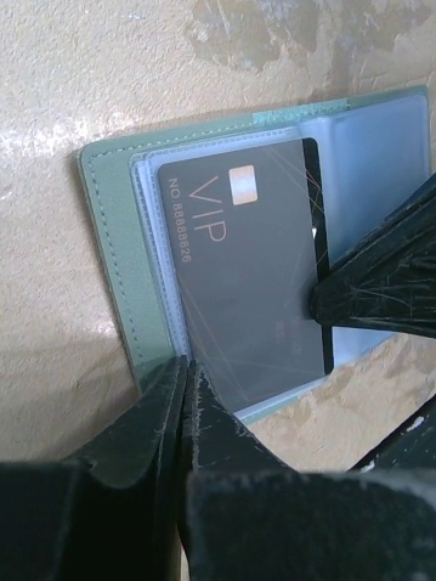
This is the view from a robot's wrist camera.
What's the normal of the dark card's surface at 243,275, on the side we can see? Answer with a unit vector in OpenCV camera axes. (0.48, 0.15, -0.87)
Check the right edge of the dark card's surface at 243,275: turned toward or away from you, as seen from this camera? away
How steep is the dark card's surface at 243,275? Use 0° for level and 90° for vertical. 7°
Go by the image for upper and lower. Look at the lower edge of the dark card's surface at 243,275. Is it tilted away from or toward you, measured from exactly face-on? away
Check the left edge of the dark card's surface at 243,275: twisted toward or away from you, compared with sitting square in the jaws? toward
